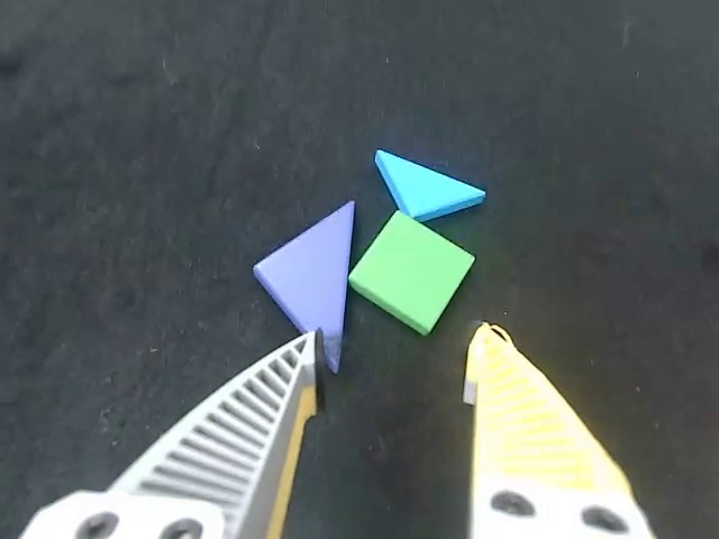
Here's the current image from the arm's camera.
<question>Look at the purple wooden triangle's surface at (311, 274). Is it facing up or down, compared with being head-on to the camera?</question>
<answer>Up</answer>
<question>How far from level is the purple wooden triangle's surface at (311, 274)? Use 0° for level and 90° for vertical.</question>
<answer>1°</answer>
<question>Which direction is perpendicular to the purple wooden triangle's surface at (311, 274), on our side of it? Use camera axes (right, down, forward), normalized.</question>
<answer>(0.11, -0.37, -0.92)</answer>
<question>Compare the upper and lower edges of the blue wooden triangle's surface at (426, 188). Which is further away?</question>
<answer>The upper edge</answer>
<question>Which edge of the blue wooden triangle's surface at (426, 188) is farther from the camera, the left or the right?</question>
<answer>The right edge</answer>
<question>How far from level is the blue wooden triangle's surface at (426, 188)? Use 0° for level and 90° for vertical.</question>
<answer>0°</answer>
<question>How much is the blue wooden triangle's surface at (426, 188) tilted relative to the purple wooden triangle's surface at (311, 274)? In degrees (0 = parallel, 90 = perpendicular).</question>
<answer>1°</answer>
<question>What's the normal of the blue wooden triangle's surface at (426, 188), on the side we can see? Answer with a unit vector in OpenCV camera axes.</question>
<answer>(0.09, -0.38, -0.92)</answer>
